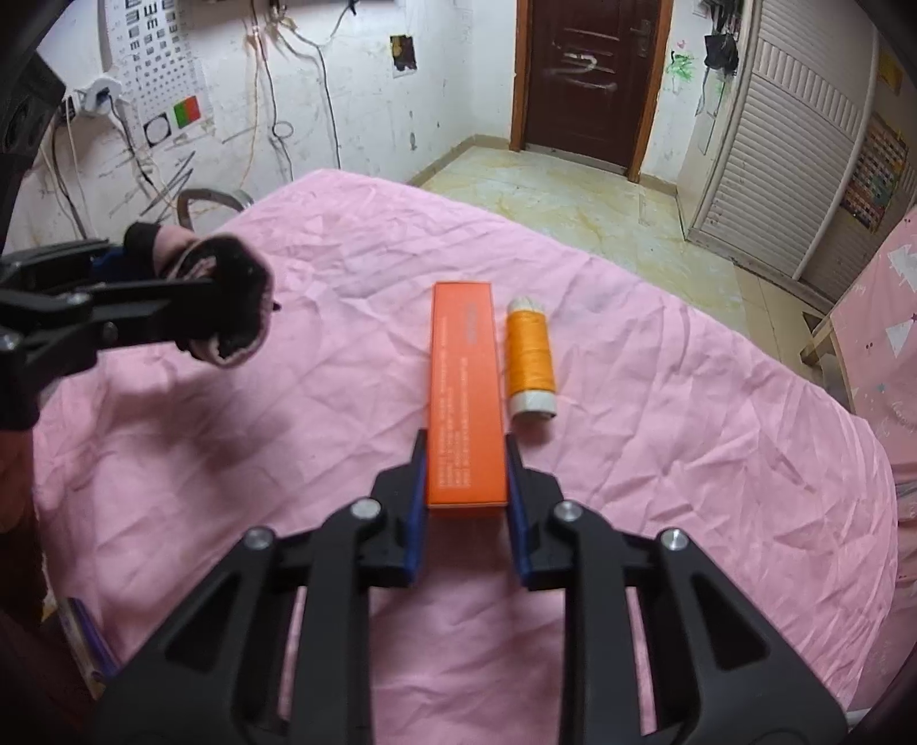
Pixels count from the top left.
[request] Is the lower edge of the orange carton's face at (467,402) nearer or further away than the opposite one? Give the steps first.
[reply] Normal (right, down, forward): x=0.00, y=-0.55, z=-0.83
Result: nearer
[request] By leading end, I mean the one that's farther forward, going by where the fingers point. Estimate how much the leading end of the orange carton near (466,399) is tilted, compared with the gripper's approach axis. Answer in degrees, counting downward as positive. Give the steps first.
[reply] Ends: upper (461,282); lower (471,515)
Axis, lower to upper (right, down, forward): x=-0.02, y=-0.83, z=0.55
Fingers: x=0.02, y=-0.29, z=0.96
Result: -40
